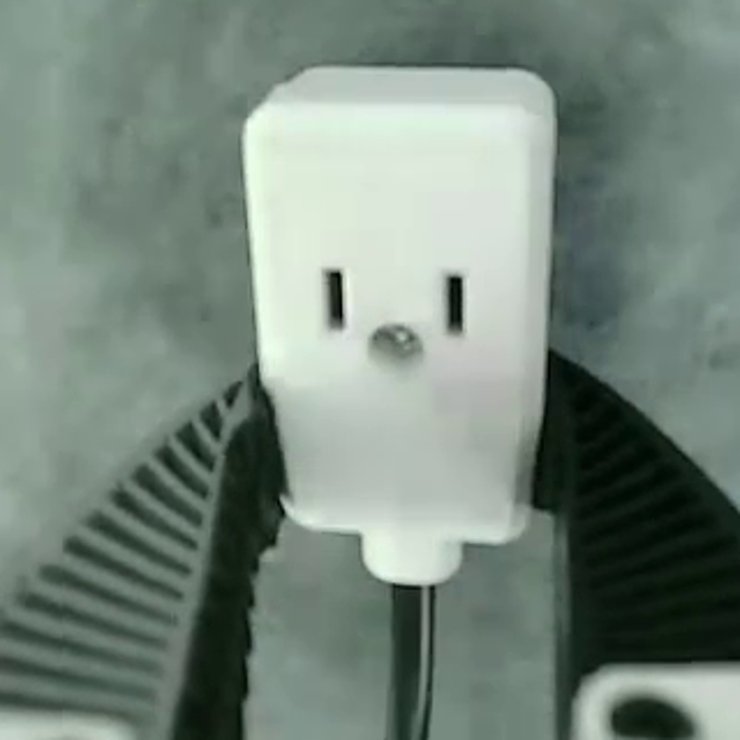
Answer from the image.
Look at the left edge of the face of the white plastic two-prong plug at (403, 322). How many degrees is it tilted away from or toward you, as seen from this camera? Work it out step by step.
Normal (right, down, forward): (-0.13, 0.48, -0.87)
Result: 6° away from me.

